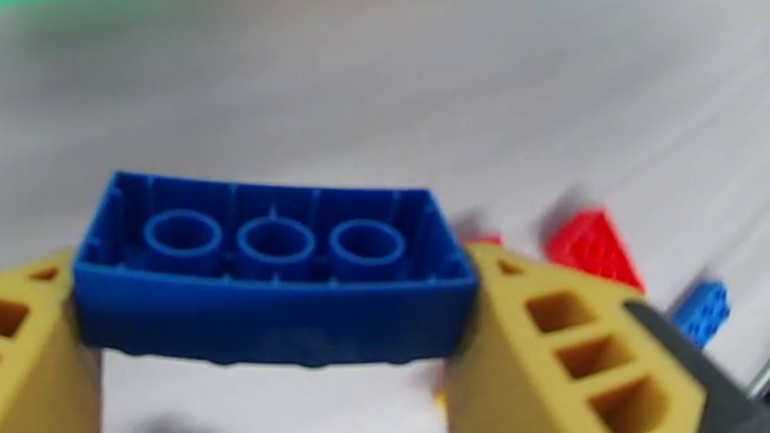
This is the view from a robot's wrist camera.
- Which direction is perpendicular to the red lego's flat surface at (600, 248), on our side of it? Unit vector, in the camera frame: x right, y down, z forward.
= (0.27, -0.01, -0.96)
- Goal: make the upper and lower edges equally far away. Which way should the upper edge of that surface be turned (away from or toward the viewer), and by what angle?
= turn it away from the viewer by 2 degrees
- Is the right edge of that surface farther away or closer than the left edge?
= farther away
